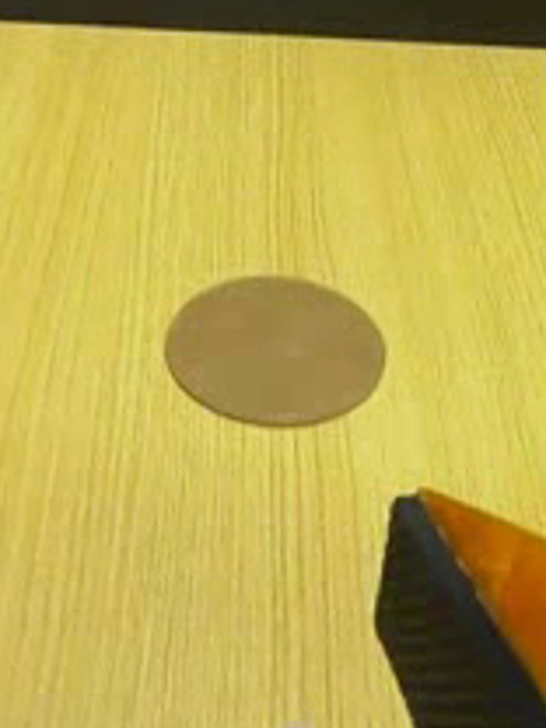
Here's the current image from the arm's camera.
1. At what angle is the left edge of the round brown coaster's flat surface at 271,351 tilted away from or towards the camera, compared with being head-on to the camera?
7 degrees towards the camera
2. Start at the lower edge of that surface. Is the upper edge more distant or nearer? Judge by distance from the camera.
more distant
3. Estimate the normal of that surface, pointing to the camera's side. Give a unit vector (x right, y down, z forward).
(0.10, -0.66, -0.75)
